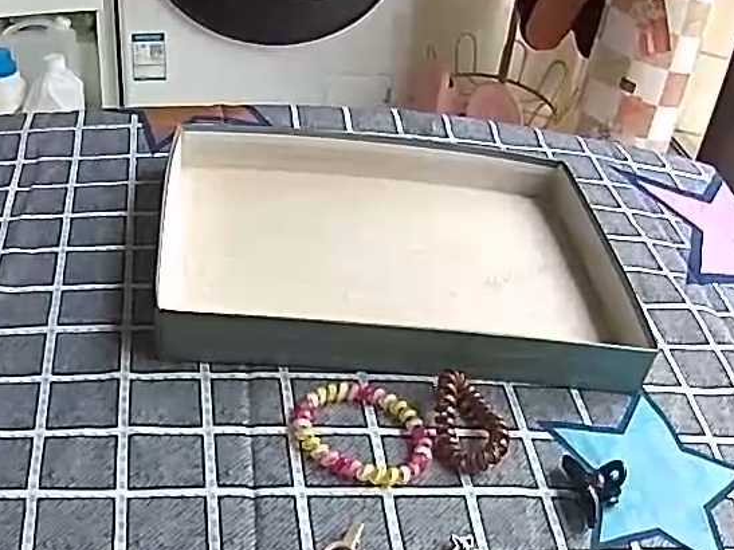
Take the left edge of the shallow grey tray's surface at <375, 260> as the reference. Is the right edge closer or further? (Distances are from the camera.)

further

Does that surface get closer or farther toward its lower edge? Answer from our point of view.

closer

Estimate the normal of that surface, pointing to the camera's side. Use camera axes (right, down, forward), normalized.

[0.15, -0.79, -0.60]

